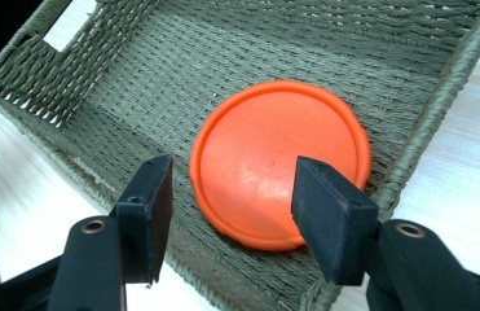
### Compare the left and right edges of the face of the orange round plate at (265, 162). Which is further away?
The left edge

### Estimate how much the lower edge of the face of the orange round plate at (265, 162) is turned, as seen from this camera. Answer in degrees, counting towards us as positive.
19

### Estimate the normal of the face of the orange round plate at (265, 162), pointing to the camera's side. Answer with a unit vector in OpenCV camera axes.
(-0.26, -0.35, -0.90)

